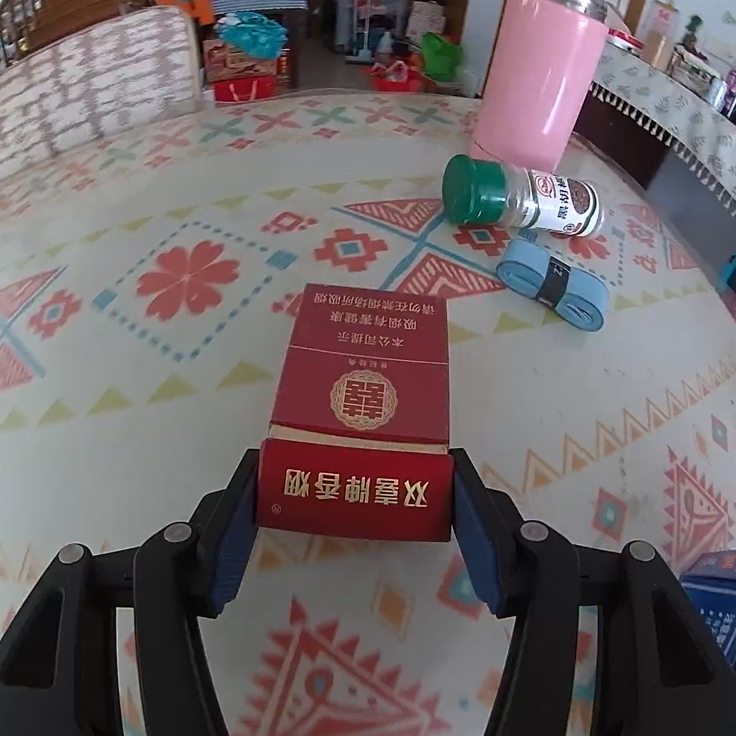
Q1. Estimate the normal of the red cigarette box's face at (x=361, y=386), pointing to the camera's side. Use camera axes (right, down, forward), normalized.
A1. (0.07, -0.56, -0.83)

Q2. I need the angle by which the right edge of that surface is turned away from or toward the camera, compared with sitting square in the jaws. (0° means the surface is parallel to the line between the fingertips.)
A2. 2° away from the camera.

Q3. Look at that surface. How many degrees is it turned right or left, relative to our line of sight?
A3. 4° right.

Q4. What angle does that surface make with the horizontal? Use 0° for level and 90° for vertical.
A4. 4°.

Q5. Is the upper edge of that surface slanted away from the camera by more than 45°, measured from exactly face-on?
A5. No.

